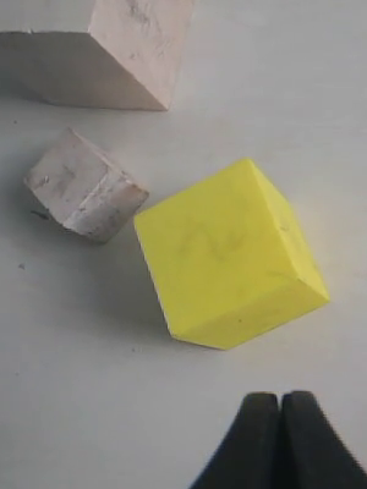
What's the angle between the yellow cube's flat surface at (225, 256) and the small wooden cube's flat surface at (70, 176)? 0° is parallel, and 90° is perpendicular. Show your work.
Normal (right, down, forward): x=-0.43, y=-0.25, z=-0.87
Other normal: x=-0.47, y=-0.23, z=-0.85
Result: 3°.
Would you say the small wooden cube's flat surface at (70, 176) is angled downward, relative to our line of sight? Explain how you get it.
Normal (right, down, forward): x=-0.47, y=-0.23, z=-0.85
Result: Nope.
